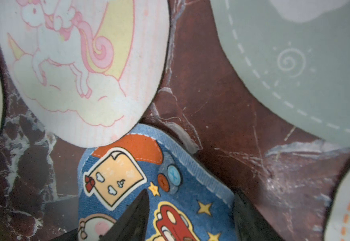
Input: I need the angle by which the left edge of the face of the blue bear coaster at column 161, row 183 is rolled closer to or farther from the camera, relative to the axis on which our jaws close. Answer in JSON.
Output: {"direction": "farther", "degrees": 19}
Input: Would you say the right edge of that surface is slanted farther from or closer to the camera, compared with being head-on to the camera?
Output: closer
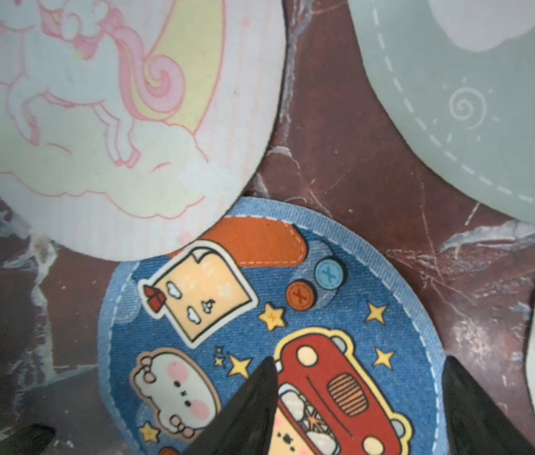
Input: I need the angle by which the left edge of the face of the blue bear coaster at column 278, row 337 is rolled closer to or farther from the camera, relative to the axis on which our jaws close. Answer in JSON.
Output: {"direction": "farther", "degrees": 7}
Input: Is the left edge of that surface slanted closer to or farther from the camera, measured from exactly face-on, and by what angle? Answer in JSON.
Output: {"direction": "farther", "degrees": 27}
